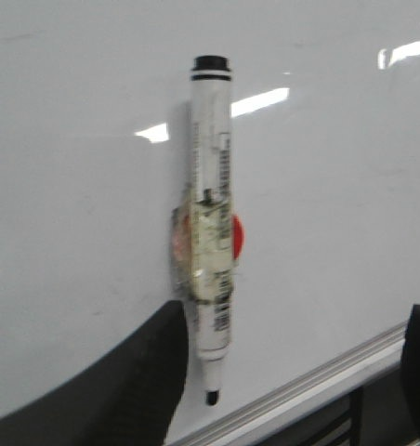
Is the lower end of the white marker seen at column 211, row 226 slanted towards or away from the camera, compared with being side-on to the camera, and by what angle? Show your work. Ends: lower column 211, row 404; upper column 210, row 55
Axis, upper to lower (right, down, forward): x=0.01, y=1.00, z=0.09
Result: away from the camera by 7°
